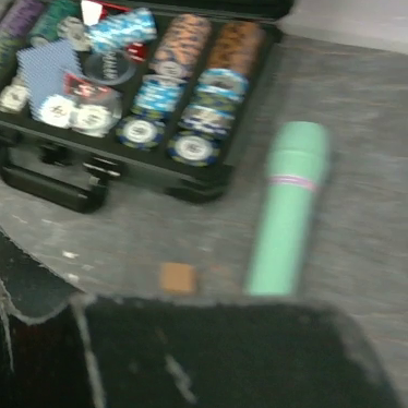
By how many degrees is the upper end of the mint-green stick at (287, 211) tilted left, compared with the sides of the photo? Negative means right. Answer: -13
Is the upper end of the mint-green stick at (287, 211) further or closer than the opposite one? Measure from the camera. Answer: further
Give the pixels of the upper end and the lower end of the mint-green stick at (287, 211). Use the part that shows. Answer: (307, 122) and (267, 299)
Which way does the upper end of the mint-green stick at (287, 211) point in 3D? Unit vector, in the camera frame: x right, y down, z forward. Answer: x=0.24, y=-0.91, z=0.35
